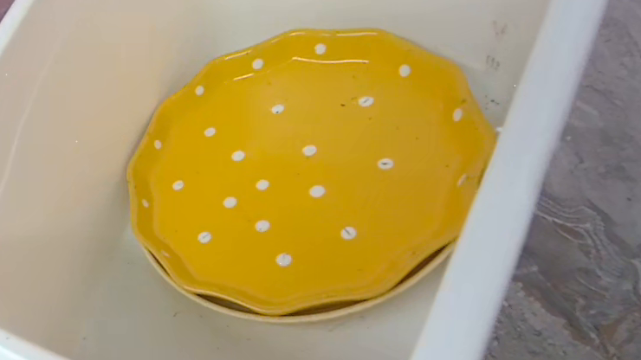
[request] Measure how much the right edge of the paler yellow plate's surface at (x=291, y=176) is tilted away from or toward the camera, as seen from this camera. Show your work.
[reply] Normal (right, down, forward): (-0.07, -0.58, -0.81)
Result: Toward by 8°
